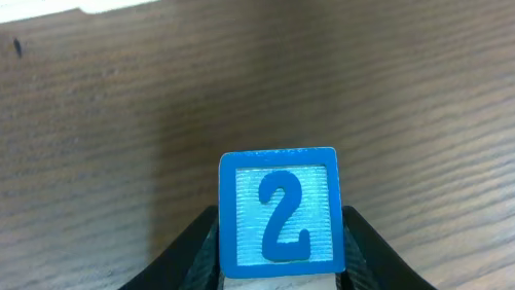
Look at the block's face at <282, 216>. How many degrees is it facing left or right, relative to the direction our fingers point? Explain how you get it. Normal (right, down, forward): x=0.01, y=-0.12, z=-0.99
Fingers: x=0.06, y=-0.54, z=0.84
Result: Right by 5°.
